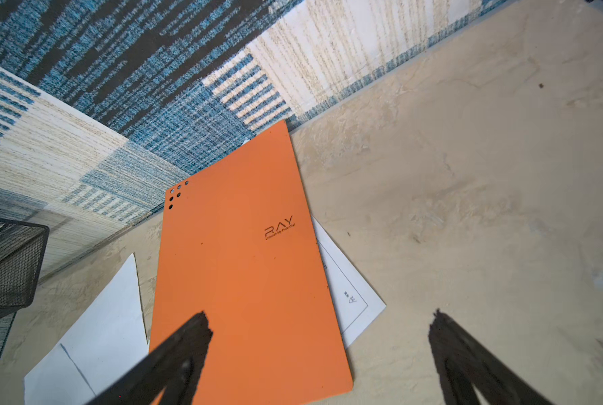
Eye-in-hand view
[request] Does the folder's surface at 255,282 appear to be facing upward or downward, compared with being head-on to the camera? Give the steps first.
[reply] Normal (right, down, forward): (-0.50, -0.36, -0.78)
Result: up
